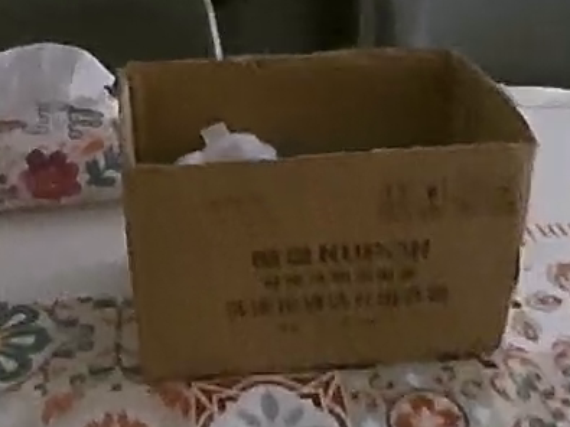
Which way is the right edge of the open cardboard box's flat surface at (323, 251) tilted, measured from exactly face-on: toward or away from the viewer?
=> away
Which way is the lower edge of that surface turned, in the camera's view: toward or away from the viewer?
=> away
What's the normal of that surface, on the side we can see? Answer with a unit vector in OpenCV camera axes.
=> [0.14, 0.54, -0.83]
